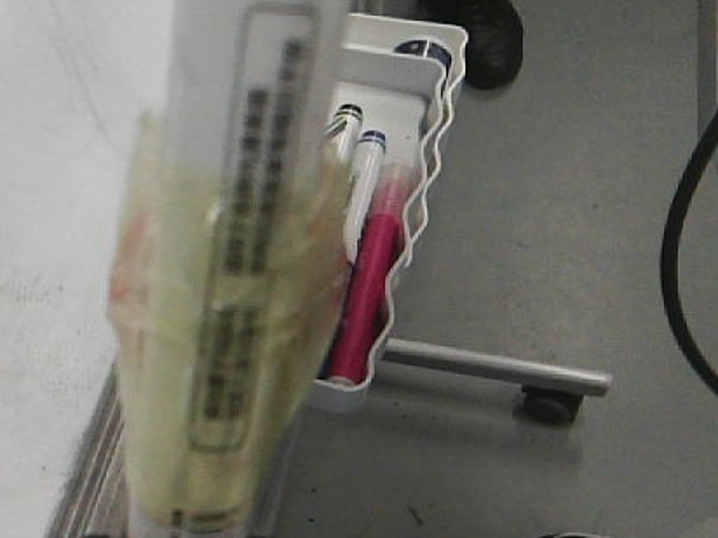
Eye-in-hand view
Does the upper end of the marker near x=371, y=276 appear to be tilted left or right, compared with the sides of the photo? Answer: right
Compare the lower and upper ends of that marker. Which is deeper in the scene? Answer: the upper end
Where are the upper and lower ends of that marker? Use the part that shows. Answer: x=401, y=164 and x=342, y=385
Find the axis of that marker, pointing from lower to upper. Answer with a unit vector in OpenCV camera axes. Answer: [0.20, -0.79, 0.58]
